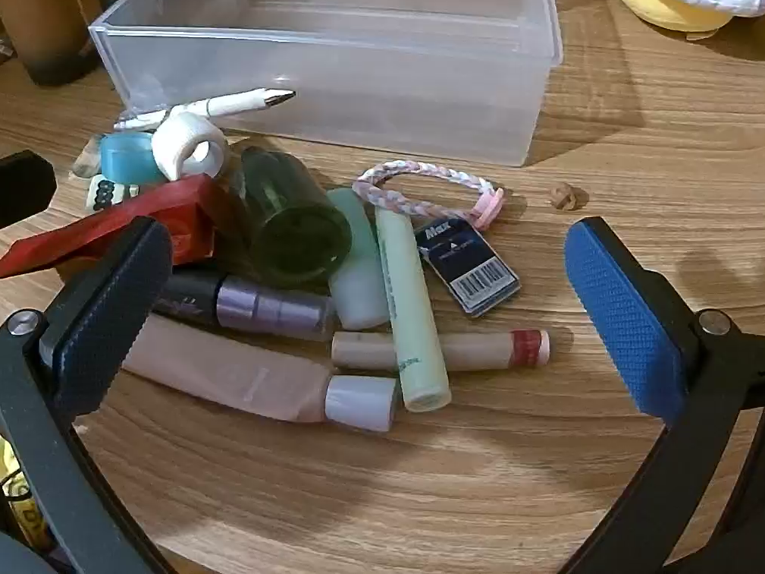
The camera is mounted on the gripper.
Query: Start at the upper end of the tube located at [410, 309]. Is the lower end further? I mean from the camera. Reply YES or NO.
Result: NO
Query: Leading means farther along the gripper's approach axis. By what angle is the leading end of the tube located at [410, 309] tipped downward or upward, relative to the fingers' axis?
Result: 11° up
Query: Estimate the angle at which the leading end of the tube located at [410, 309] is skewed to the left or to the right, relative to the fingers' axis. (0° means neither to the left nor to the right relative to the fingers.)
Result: 4° left
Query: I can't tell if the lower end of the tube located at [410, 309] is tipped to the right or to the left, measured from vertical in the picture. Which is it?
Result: Right
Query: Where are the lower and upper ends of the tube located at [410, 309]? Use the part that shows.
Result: [428, 411] and [391, 205]
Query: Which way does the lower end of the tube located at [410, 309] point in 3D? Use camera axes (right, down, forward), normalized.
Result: [0.10, 0.77, -0.63]
